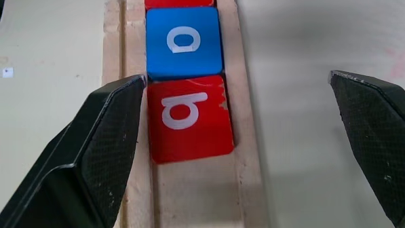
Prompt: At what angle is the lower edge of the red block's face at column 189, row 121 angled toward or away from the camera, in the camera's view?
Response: Toward by 9°

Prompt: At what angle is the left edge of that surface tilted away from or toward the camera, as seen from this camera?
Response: Away by 3°

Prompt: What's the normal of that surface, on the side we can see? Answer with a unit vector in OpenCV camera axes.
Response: [-0.01, -0.18, -0.98]

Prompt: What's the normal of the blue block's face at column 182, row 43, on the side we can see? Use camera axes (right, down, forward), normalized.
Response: [0.01, -0.14, -0.99]

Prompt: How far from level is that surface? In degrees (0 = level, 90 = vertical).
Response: 3°

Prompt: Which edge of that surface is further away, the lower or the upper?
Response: Upper

